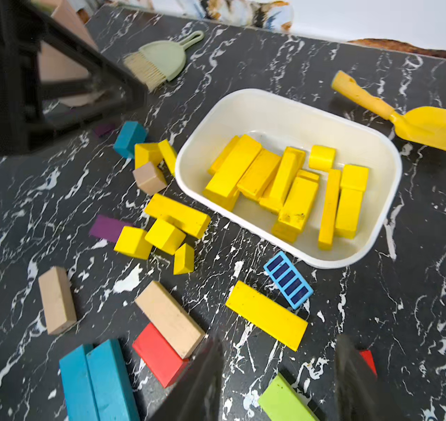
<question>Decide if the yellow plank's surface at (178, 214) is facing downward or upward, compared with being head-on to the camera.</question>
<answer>up</answer>
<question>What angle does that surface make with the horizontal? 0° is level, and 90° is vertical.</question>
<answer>2 degrees</answer>
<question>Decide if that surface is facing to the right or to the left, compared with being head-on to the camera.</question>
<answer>left</answer>
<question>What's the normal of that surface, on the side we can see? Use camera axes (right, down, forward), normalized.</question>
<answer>(-0.33, -0.38, -0.87)</answer>
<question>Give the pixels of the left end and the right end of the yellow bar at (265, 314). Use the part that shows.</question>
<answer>(231, 292) and (302, 338)</answer>
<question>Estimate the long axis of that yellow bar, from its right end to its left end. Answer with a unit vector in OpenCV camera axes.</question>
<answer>(-0.77, -0.40, 0.49)</answer>
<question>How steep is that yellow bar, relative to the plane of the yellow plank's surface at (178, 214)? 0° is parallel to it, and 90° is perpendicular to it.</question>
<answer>1 degree</answer>
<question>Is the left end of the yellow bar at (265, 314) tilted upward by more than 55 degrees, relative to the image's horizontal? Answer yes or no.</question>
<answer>no</answer>
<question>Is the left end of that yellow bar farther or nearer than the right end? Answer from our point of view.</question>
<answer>farther</answer>
